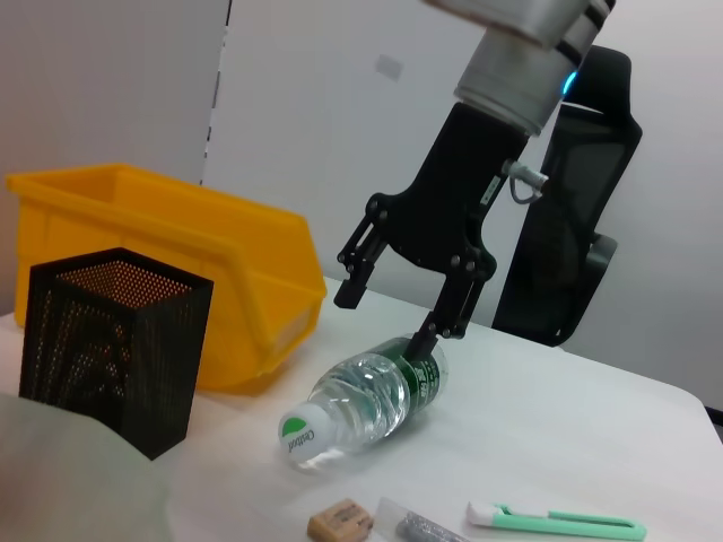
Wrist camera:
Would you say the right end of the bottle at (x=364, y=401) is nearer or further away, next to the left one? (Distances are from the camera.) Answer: Further away
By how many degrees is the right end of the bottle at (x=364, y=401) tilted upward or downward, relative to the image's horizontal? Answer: 28 deg up
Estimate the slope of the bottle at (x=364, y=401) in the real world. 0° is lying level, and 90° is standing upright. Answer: 6 deg
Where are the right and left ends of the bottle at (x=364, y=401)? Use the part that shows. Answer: (x=446, y=358) and (x=281, y=445)
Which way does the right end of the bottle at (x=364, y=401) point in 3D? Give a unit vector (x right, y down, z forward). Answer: [0.61, -0.18, 0.77]
